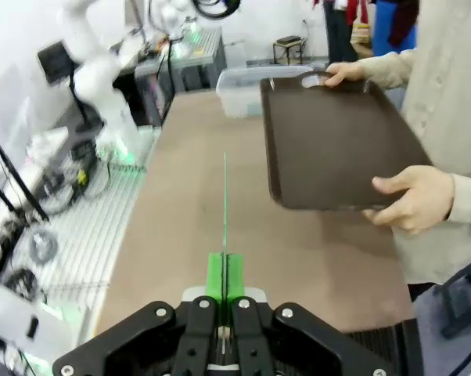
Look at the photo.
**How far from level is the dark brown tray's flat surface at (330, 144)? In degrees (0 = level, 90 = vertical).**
2°

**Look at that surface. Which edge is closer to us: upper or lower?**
lower

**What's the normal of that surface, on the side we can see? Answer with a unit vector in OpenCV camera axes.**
[-0.07, -0.69, -0.72]

